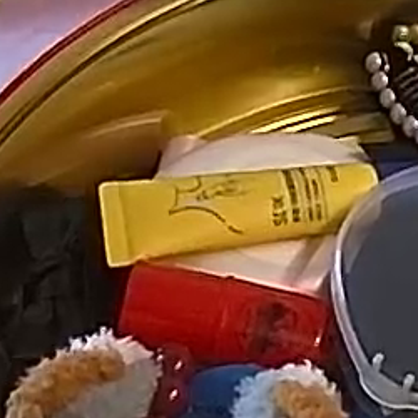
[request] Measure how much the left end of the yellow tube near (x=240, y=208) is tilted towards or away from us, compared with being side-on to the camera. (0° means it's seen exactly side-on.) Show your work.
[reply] Ends: left (x=102, y=230); right (x=378, y=189)
Axis, right to left (right, down, forward): [-0.99, 0.14, -0.05]
Result: towards by 5°
